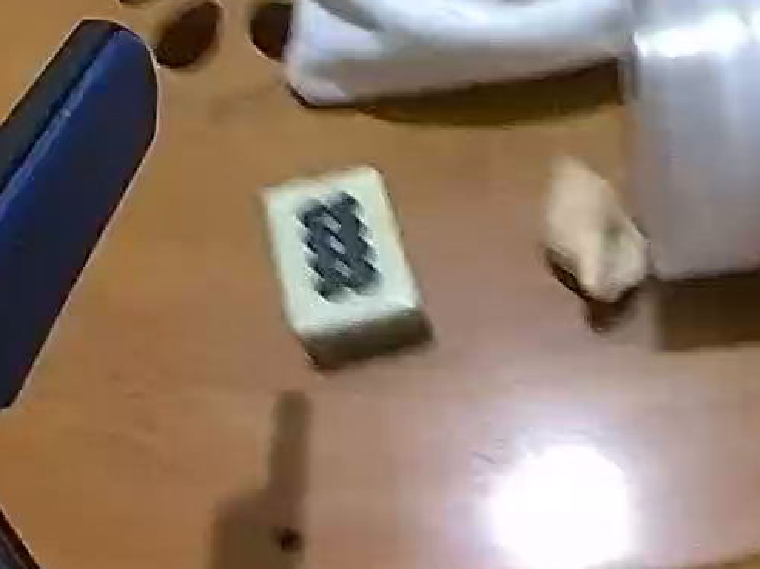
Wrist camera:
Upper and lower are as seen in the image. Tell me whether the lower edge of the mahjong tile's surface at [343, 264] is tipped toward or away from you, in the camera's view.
toward
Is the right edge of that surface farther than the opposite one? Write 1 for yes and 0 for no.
0
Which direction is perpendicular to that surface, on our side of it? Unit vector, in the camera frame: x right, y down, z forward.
[-0.20, -0.39, -0.90]
